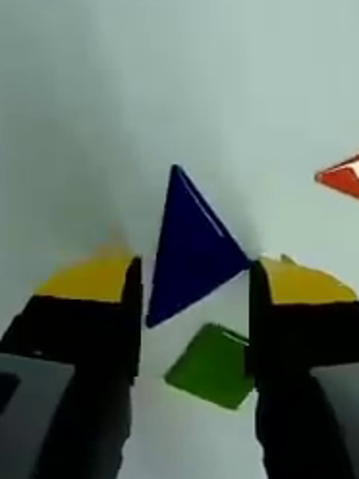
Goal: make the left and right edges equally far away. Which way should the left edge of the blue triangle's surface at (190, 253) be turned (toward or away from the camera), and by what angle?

Turn it toward the camera by 1°

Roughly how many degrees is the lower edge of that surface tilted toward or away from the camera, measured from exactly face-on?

Away by 18°

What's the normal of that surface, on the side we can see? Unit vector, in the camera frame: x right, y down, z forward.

x=-0.04, y=0.28, z=-0.96

